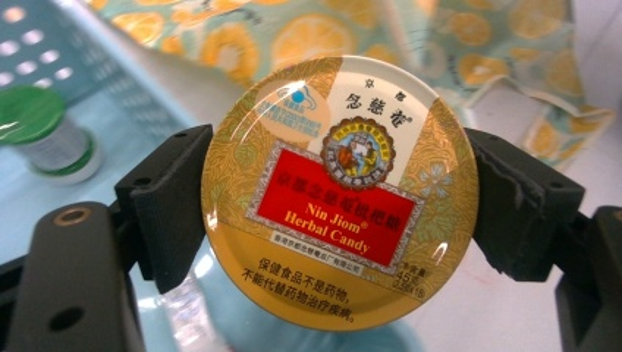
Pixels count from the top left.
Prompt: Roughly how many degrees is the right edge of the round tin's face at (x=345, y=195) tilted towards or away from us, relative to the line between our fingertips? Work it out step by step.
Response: Normal (right, down, forward): x=0.00, y=0.06, z=-1.00
Line between the fingertips: x=1.00, y=0.00, z=0.00
Result: 0 deg

